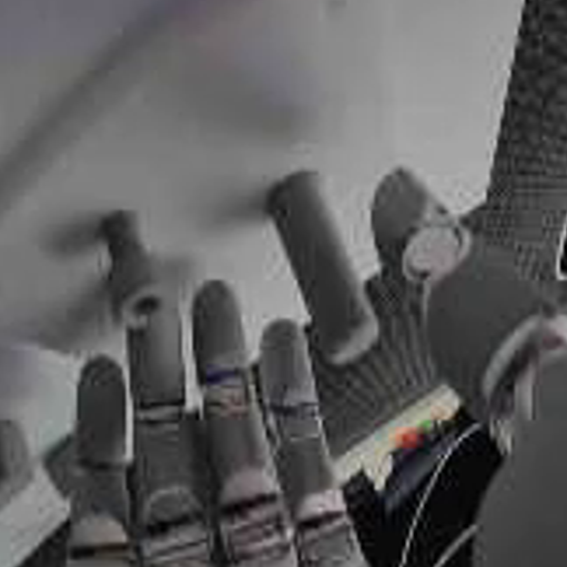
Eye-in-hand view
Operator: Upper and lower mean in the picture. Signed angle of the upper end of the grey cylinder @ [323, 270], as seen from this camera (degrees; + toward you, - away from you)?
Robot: -22
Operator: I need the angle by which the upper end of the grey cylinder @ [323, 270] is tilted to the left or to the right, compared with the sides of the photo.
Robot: to the left by 21 degrees
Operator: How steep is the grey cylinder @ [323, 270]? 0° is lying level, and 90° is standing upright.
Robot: 83 degrees
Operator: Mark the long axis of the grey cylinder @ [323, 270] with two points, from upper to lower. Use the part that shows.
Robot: [288, 179] and [358, 358]
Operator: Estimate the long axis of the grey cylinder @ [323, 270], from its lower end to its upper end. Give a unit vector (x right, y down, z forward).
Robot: [-0.39, -0.84, 0.39]
